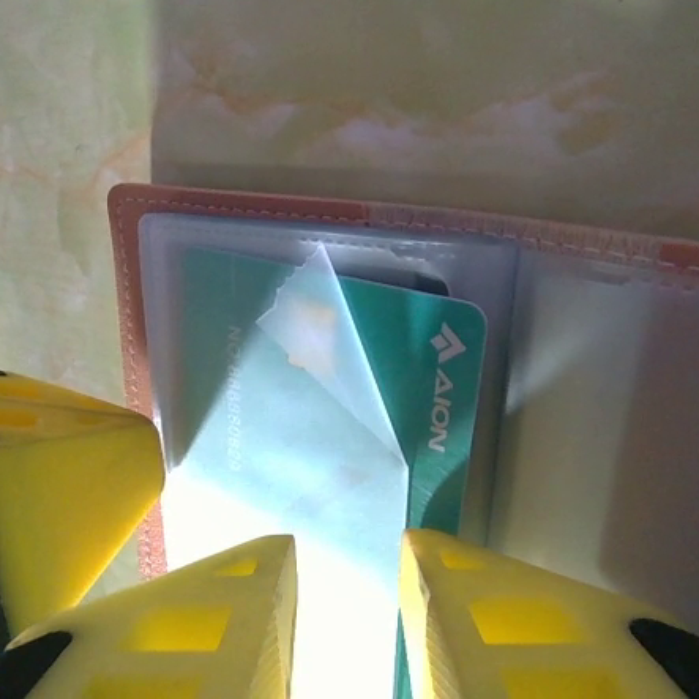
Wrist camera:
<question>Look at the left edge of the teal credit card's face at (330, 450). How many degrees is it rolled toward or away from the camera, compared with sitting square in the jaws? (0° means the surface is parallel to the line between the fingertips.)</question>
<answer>32° away</answer>
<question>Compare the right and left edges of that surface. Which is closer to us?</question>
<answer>Right</answer>
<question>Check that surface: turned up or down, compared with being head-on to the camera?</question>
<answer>Down</answer>
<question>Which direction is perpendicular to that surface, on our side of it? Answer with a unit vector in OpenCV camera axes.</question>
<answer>[-0.53, 0.28, -0.80]</answer>
